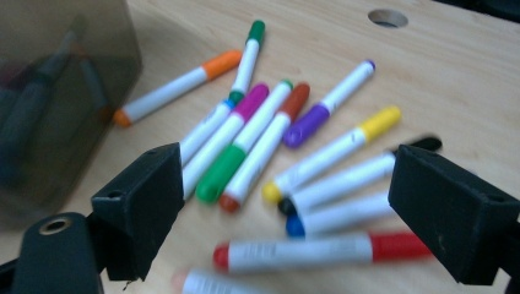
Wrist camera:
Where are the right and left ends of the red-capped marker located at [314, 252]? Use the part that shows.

[427, 242] and [213, 261]

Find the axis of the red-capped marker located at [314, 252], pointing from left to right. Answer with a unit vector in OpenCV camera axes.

x=1.00, y=-0.08, z=0.01

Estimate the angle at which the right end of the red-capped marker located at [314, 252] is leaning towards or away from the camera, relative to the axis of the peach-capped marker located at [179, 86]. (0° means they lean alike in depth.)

towards by 8 degrees

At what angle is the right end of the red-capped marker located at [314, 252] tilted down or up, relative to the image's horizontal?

up by 5 degrees

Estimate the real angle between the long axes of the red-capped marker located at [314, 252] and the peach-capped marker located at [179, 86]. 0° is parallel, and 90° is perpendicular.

40 degrees

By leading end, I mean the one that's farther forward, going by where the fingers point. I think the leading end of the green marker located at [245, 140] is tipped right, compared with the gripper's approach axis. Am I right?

yes

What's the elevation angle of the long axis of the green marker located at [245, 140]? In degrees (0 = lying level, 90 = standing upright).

1 degree

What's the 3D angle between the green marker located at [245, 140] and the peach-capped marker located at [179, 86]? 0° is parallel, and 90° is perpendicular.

18 degrees

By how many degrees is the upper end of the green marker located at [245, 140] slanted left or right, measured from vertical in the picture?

right by 36 degrees

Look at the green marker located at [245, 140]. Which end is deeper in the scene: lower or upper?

upper

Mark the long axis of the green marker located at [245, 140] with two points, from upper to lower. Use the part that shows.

[289, 80] and [200, 200]

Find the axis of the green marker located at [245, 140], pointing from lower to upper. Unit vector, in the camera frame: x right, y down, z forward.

x=0.47, y=-0.69, z=0.55

